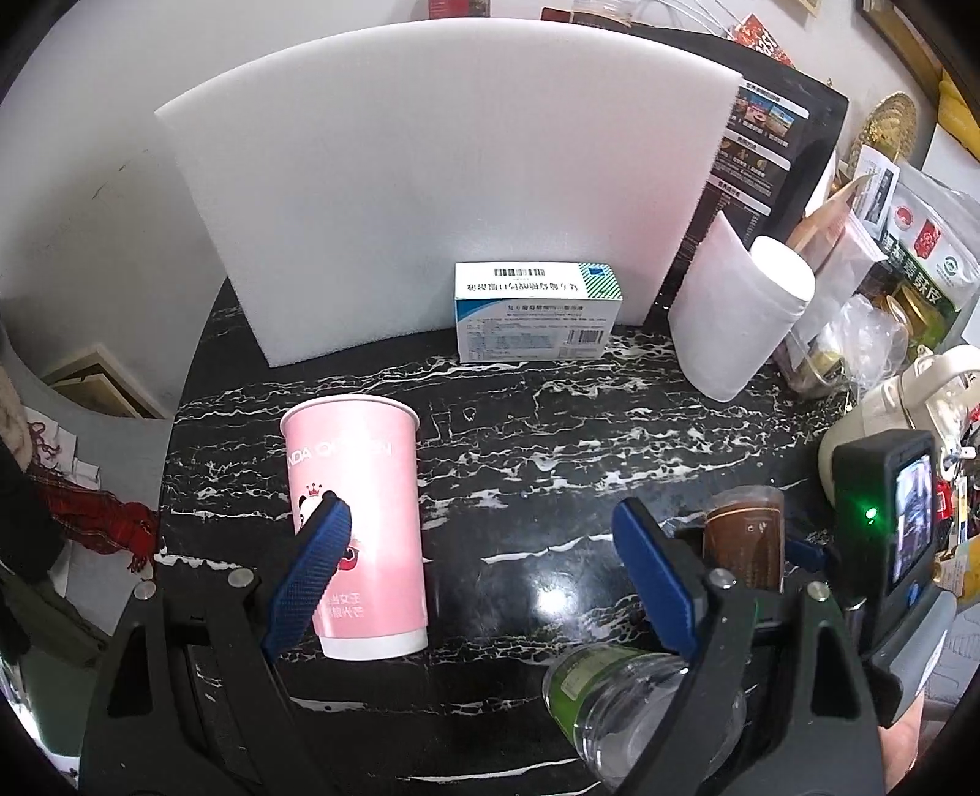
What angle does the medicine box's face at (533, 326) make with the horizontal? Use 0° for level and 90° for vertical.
88 degrees.
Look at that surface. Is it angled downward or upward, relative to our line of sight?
Down.
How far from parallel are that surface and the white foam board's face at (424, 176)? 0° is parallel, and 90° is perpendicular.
5 degrees.
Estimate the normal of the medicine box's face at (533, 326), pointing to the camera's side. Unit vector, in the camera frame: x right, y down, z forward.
[0.05, 0.83, -0.55]
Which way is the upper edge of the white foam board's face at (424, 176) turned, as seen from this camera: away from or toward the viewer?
Toward.
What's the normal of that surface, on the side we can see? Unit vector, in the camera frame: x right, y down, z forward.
[0.10, 0.87, -0.49]
